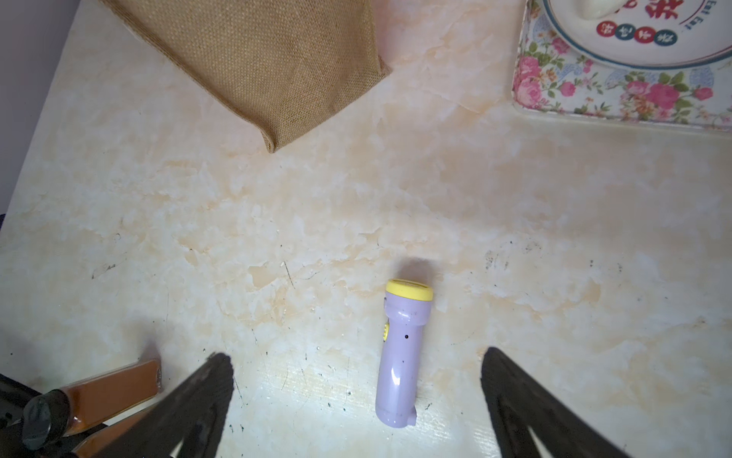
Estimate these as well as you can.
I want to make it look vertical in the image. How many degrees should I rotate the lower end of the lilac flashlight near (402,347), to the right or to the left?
turn it 6° right

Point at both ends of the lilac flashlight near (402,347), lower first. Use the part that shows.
(393,427) and (409,280)

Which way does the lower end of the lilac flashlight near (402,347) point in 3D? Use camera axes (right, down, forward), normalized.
[-0.12, 0.99, -0.02]

